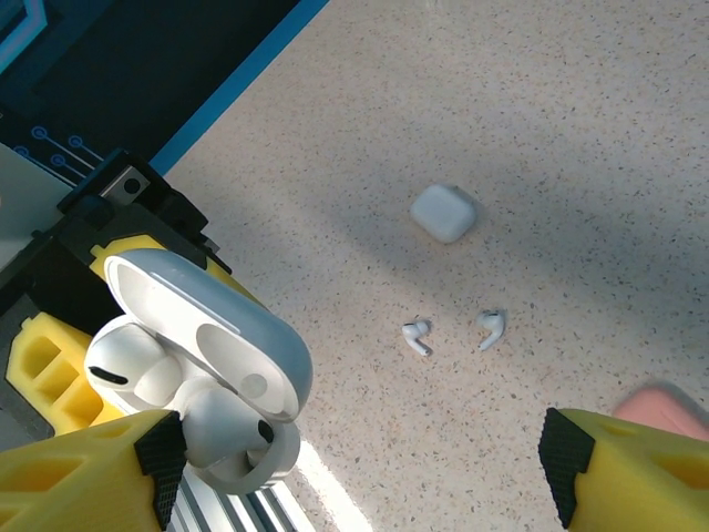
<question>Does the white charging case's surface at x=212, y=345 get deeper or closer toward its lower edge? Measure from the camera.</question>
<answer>Deeper</answer>
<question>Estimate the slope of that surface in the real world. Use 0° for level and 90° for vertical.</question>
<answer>46°</answer>
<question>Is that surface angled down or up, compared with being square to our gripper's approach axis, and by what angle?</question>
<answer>1° up</answer>
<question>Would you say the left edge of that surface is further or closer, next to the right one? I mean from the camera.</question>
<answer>Further</answer>
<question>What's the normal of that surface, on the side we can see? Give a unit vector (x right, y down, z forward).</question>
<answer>[-0.48, 0.37, -0.80]</answer>
